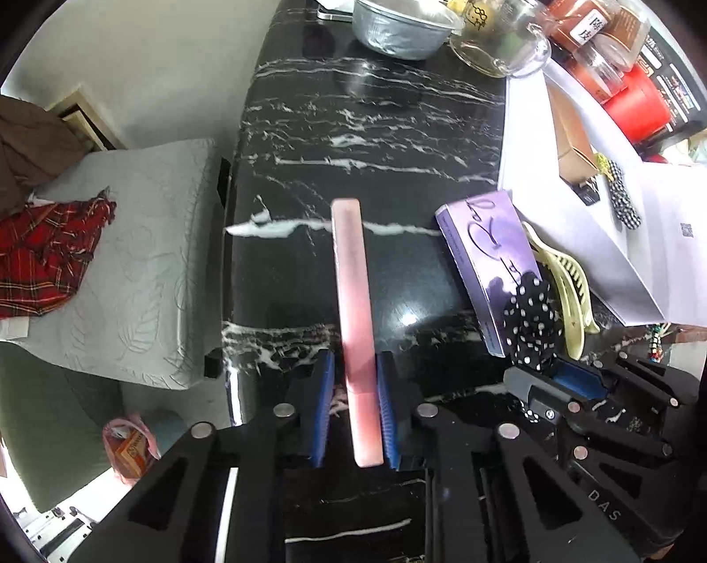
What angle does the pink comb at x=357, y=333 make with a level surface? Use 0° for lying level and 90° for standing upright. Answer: 2 deg
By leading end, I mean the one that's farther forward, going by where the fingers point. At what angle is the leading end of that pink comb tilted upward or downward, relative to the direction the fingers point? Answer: 66 deg up
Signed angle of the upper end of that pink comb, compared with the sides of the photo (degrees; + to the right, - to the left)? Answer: -5
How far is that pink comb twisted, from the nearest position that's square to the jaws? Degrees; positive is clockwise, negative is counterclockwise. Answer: -6
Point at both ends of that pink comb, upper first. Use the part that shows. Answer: x=344, y=198 and x=369, y=466
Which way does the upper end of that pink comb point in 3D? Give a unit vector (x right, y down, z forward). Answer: x=-0.09, y=-0.98, z=0.18
